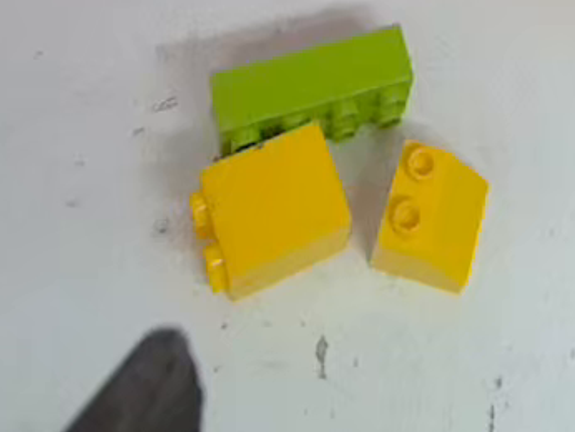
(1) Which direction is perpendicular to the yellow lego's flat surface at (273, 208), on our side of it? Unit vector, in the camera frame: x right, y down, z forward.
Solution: (-0.01, -0.27, -0.96)
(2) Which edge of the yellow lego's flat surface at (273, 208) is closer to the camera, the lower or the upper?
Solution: Lower
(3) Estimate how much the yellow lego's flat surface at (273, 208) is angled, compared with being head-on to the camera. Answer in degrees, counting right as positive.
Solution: -1
